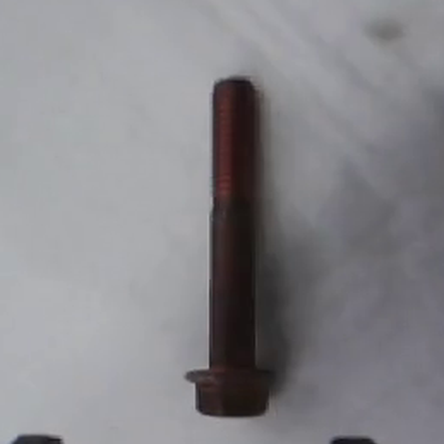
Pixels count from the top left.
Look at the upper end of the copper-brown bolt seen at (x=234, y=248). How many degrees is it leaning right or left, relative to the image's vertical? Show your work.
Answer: Ends: upper (x=236, y=77); lower (x=232, y=416)
Result: 1° right
